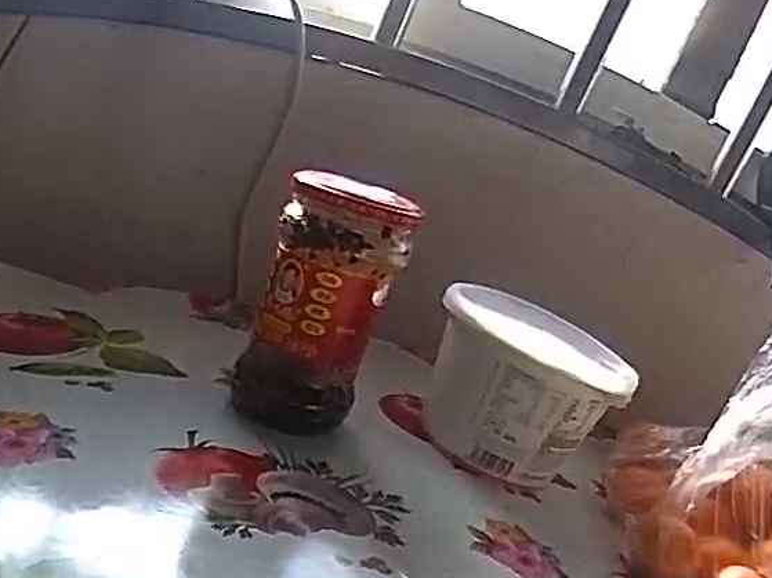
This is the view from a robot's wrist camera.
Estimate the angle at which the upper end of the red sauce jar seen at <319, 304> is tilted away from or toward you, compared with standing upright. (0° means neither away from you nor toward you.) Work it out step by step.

Ends: upper <363, 182>; lower <276, 429>
Axis, lower to upper (right, down, forward): (0.35, -0.91, -0.24)
Up: (0.34, -0.91, -0.24)
Result: 0 degrees

